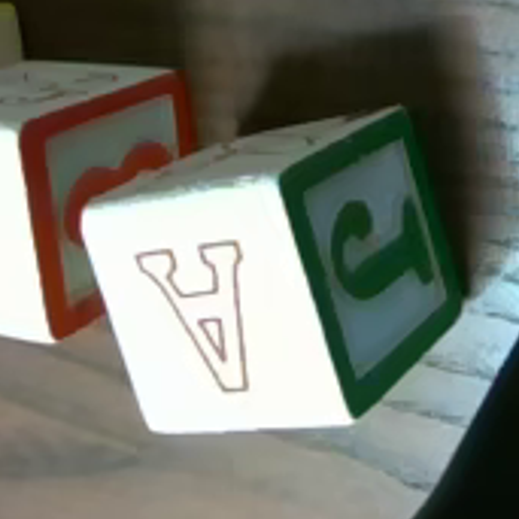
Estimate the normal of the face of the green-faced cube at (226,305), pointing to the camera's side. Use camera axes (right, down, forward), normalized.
[-0.58, 0.39, -0.71]

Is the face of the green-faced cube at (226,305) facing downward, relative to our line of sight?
yes

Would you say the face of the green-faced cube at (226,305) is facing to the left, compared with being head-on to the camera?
yes

